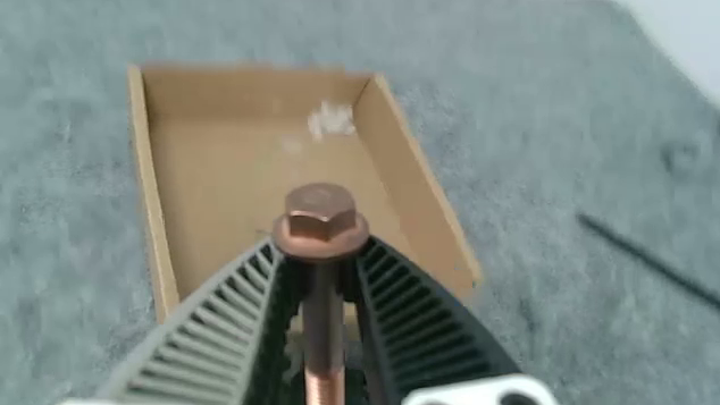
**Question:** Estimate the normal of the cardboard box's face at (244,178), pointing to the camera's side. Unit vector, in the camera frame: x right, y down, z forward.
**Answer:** [0.33, -0.56, -0.76]

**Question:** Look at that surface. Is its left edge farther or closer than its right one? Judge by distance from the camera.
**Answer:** Closer

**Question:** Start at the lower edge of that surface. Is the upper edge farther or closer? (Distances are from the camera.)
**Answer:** Farther

